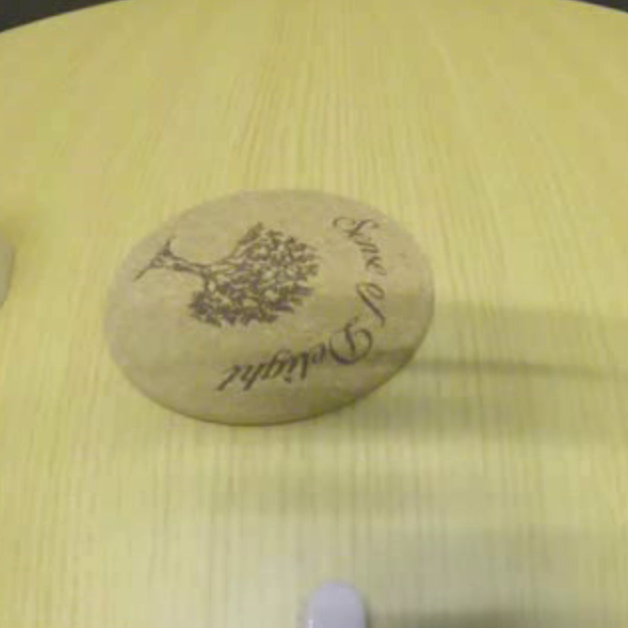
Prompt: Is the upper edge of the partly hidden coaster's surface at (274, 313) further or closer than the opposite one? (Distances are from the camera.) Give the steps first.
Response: Normal (right, down, forward): x=-0.05, y=-0.60, z=-0.80
Result: further

